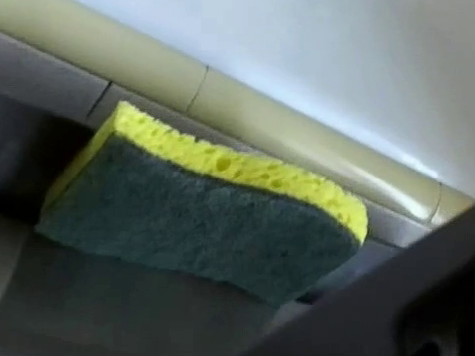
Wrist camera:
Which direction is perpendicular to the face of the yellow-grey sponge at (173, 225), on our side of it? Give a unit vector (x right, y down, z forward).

[-0.13, 0.77, -0.62]

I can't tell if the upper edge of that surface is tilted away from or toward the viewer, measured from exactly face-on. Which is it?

toward

